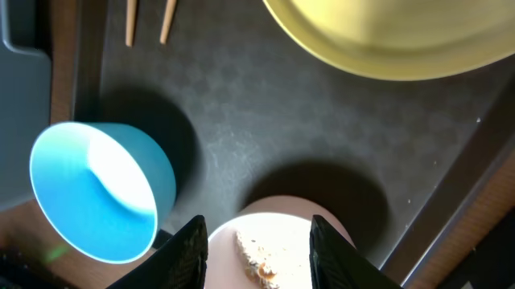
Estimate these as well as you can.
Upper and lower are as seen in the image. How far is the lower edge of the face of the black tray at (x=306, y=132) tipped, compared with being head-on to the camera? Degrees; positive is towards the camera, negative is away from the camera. -14
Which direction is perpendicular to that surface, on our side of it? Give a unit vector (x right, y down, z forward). [-0.25, 0.29, -0.92]
